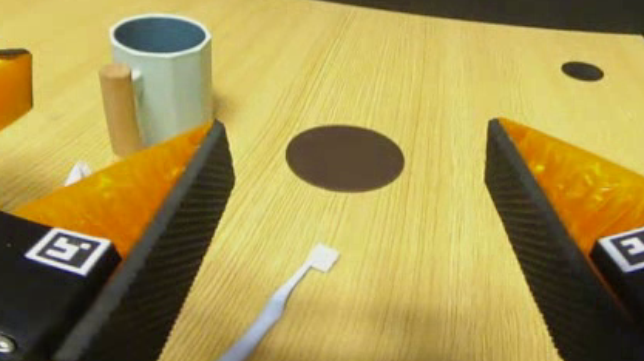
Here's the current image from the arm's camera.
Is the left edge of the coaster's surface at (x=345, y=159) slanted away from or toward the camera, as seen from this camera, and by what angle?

8 degrees toward

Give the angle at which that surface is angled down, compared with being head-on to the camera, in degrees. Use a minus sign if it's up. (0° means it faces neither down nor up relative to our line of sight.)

-46

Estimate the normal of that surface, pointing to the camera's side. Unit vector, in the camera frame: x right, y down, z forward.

x=0.07, y=-0.67, z=-0.73

